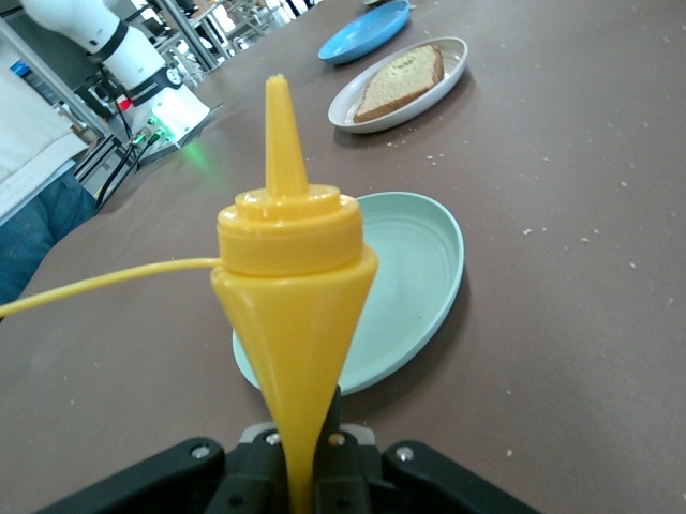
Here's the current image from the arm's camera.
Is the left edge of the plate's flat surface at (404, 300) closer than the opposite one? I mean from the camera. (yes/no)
no
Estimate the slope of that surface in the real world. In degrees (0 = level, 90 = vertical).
2 degrees
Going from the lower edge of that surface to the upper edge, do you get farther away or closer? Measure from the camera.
farther away
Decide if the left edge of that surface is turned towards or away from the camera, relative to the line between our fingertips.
away
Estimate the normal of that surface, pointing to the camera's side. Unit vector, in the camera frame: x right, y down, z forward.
(-0.51, -0.65, -0.56)
